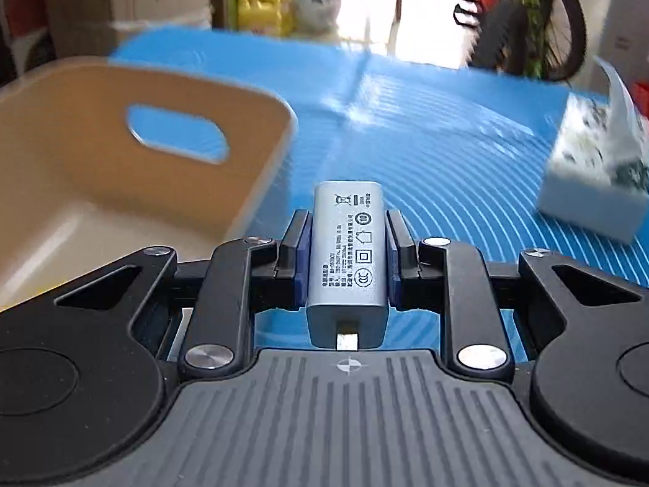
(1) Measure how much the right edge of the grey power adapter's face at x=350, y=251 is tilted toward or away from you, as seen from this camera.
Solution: 1 degree toward me
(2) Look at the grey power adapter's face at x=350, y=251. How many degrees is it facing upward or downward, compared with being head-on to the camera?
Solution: 31 degrees upward
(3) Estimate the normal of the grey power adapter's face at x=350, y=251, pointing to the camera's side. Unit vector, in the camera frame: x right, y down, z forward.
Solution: x=-0.05, y=-0.53, z=-0.85
